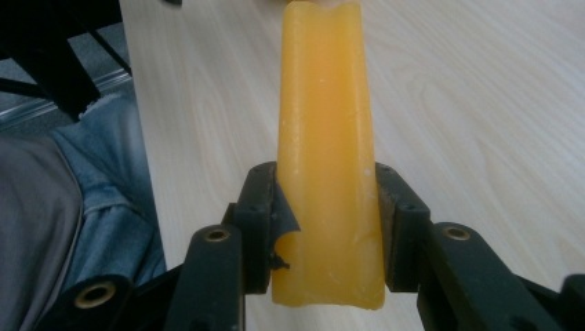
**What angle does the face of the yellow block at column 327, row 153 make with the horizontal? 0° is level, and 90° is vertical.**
7 degrees

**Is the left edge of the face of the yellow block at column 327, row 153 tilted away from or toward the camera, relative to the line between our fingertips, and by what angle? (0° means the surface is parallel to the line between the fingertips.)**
away by 5 degrees

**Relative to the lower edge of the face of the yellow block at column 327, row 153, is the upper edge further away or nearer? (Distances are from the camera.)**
further away

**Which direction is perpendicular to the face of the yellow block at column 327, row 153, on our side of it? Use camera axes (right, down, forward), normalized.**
(-0.08, -0.35, -0.93)

